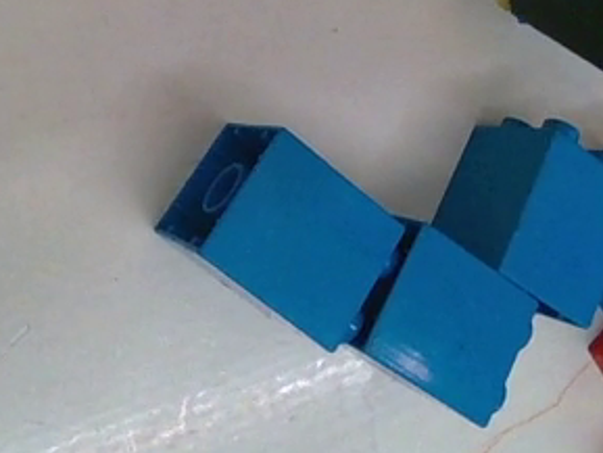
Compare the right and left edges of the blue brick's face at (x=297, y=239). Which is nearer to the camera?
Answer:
left
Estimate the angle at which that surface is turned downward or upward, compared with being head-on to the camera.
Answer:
down by 10°
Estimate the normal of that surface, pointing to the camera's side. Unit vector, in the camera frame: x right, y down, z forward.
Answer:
[0.44, 0.14, -0.88]
